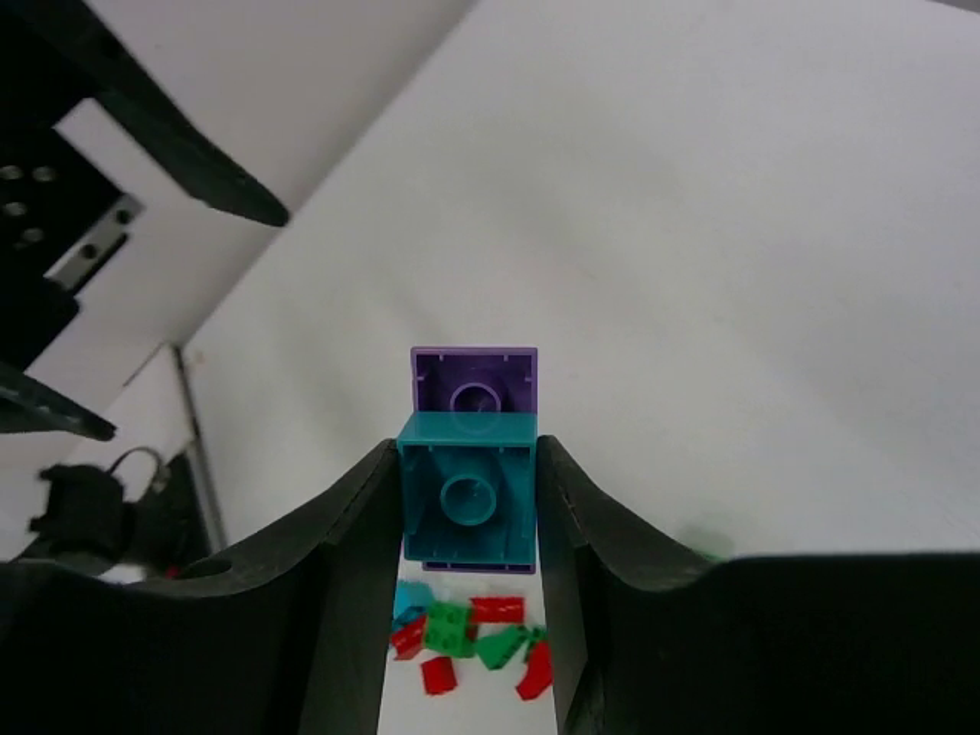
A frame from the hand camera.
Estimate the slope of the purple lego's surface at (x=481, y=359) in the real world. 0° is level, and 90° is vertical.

48°

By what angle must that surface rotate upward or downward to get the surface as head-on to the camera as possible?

turn it up by 15°

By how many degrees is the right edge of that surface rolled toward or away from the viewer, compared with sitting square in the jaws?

toward by 4°

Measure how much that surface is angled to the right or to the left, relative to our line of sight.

left by 6°

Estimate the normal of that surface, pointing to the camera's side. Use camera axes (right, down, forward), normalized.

(-0.08, 0.27, -0.96)

